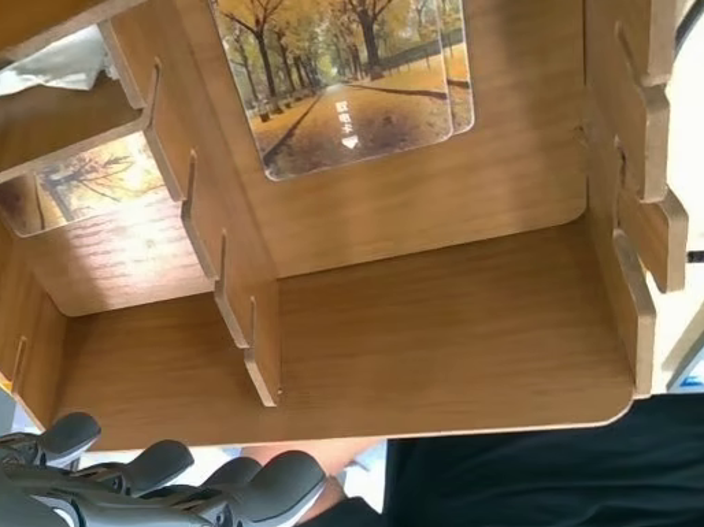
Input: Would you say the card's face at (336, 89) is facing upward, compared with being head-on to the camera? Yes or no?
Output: no
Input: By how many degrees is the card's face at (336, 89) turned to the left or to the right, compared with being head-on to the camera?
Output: to the left by 3°
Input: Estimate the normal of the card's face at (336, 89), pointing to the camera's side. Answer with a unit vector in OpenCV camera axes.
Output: x=-0.04, y=0.59, z=-0.80
